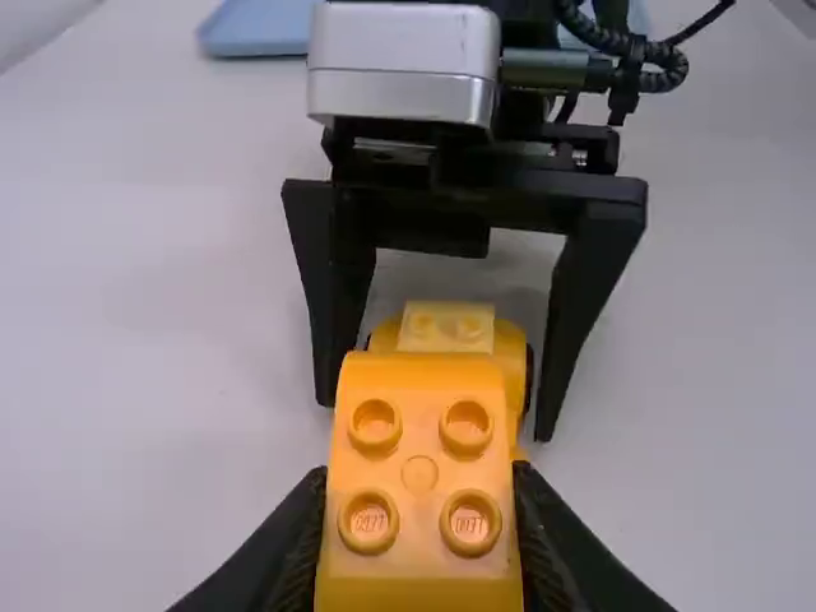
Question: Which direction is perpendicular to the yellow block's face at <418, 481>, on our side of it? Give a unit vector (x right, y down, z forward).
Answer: (-0.04, -0.55, -0.84)

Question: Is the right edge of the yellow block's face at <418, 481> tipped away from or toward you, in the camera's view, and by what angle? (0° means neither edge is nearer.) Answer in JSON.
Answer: {"direction": "toward", "degrees": 2}

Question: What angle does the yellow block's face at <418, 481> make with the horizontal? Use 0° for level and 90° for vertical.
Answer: 8 degrees.

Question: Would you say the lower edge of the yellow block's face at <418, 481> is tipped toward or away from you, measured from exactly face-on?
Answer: Toward.

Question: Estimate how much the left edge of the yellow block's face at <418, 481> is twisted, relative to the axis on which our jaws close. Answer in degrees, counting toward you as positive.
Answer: -1

